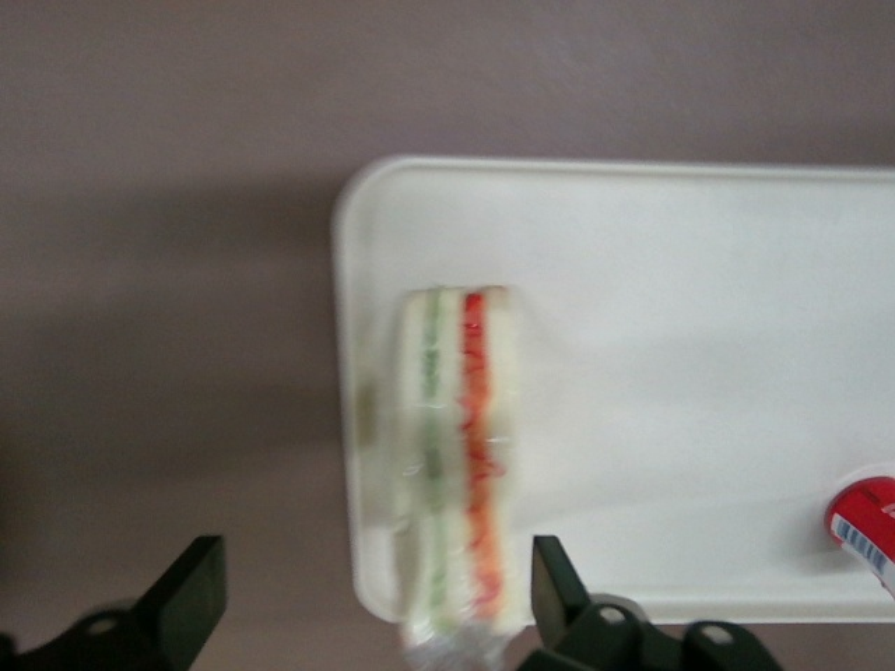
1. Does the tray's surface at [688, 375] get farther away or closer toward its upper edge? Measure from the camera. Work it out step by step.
Normal (right, down, forward): x=0.01, y=0.33, z=-0.94
Result: closer
